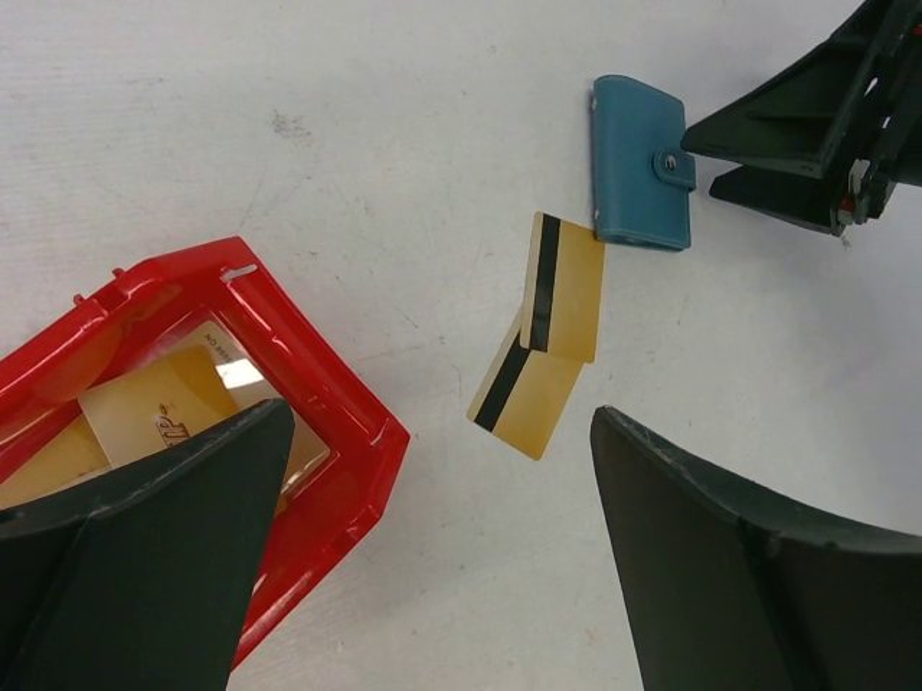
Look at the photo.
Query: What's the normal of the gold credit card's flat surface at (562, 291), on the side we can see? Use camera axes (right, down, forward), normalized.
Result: (0.41, -0.11, -0.91)
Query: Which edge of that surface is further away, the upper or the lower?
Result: the upper edge
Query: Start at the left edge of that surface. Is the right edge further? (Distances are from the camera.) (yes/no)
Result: yes
